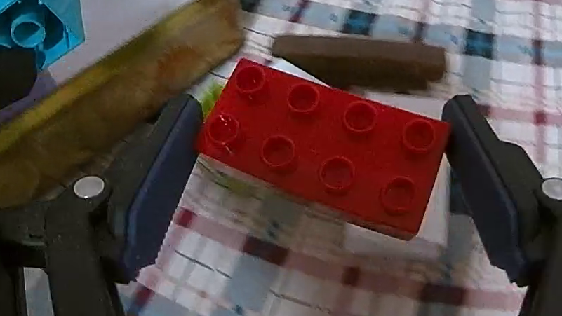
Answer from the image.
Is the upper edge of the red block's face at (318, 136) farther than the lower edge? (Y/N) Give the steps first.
Normal (right, down, forward): x=-0.17, y=-0.26, z=-0.95
Result: Y

